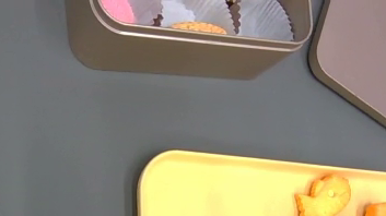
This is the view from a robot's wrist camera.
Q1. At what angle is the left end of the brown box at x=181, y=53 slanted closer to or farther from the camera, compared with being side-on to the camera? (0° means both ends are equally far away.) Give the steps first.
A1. Ends: left x=65, y=44; right x=303, y=63
Axis, right to left (right, down, forward): [-0.87, -0.06, -0.48]
Result: 28° closer to the camera

